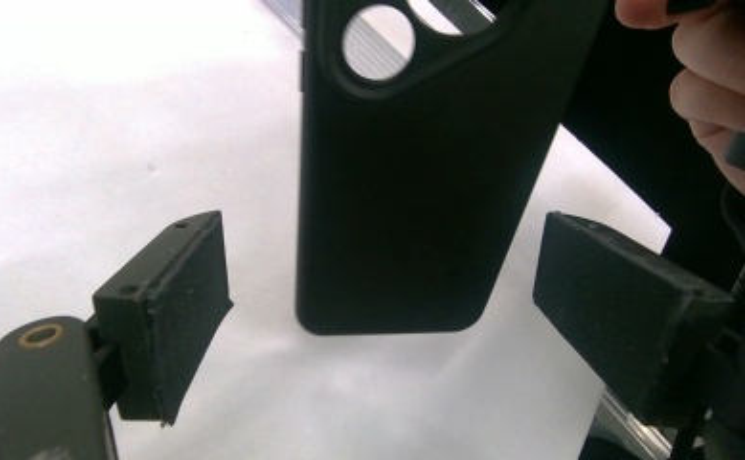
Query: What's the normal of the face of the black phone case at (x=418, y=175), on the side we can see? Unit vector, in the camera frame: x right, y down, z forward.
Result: (0.15, 0.58, -0.80)
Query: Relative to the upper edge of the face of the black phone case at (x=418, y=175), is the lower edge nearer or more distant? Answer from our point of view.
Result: more distant
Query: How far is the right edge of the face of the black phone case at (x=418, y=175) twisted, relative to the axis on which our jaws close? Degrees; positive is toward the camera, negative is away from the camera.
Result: -5
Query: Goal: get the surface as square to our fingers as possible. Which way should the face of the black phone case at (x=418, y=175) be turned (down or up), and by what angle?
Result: turn it 17° up
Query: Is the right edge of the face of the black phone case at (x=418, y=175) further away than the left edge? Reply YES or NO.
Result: YES
